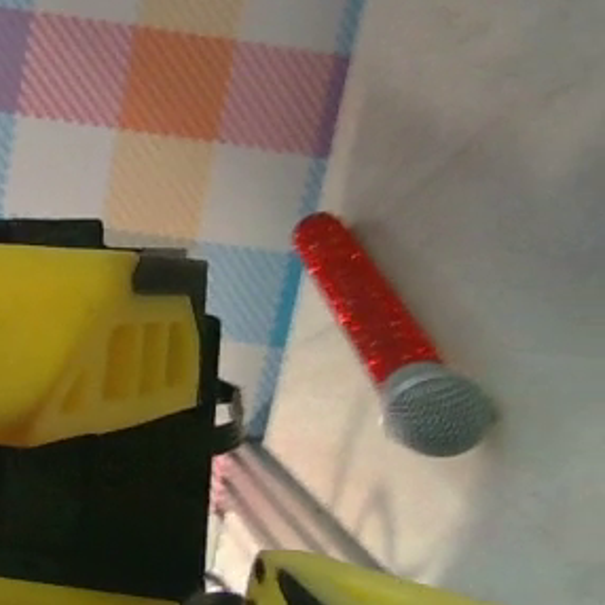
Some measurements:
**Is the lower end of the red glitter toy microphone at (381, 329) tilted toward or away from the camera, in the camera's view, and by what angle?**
Toward by 52 deg.

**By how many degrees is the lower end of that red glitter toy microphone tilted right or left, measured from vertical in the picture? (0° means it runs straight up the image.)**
Right by 33 deg.

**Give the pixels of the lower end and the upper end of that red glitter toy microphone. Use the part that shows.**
(462, 451) and (308, 217)

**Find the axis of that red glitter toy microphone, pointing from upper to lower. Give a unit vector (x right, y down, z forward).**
[0.26, 0.53, -0.81]

